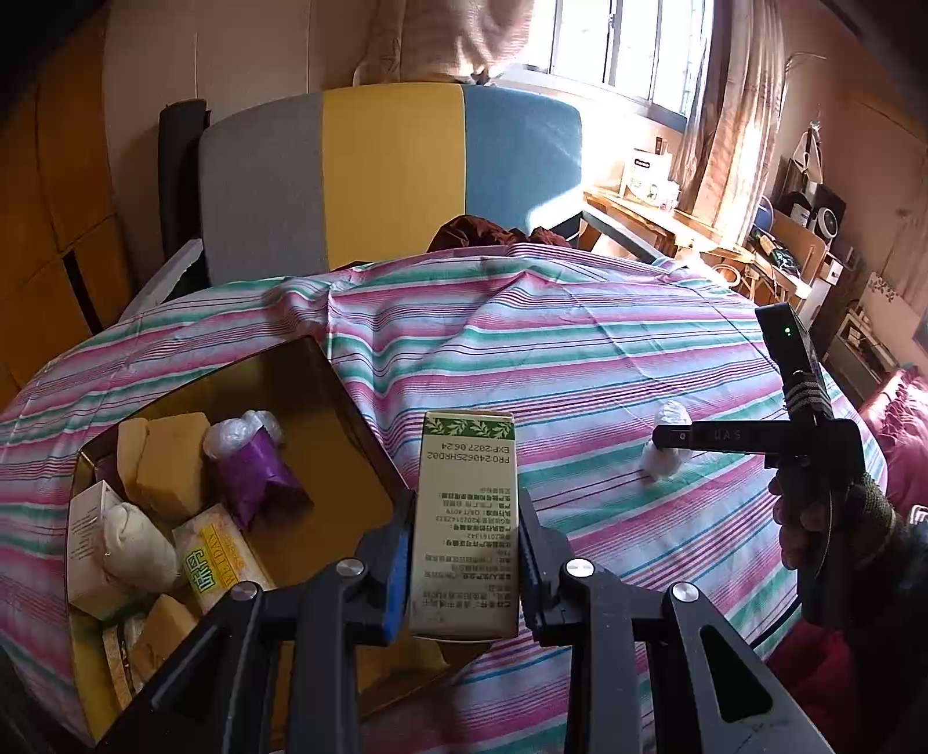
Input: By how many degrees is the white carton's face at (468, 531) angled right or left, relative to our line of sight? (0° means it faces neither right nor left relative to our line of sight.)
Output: right by 3°
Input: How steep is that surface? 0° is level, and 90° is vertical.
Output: 12°
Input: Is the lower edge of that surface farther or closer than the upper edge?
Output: closer
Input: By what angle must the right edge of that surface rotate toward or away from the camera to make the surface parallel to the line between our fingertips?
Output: turn it toward the camera by 1°
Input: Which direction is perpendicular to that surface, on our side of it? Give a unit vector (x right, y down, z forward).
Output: [0.04, -0.60, -0.80]
